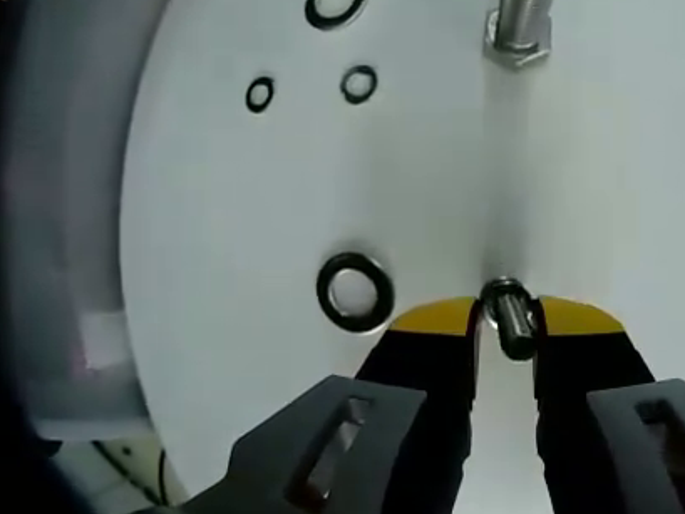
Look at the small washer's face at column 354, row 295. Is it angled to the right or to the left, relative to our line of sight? to the left
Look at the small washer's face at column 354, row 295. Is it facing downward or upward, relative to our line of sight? downward
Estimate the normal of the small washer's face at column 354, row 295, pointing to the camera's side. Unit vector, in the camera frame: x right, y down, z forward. x=-0.37, y=0.10, z=-0.92
